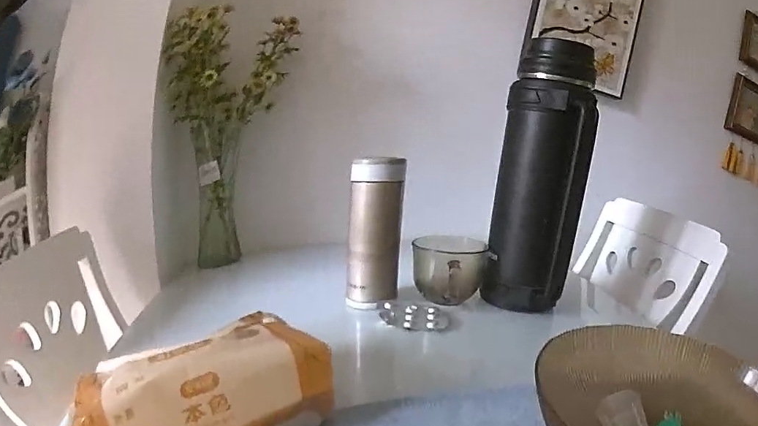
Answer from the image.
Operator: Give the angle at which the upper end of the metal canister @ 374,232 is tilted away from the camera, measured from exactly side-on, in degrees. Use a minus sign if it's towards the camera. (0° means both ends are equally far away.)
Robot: -11
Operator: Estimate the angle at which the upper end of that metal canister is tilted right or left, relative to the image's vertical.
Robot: Right by 3 degrees
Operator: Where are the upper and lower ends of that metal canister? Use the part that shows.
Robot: 380,157 and 372,308
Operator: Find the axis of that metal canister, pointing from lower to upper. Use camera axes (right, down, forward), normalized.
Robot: (0.03, -0.99, -0.14)
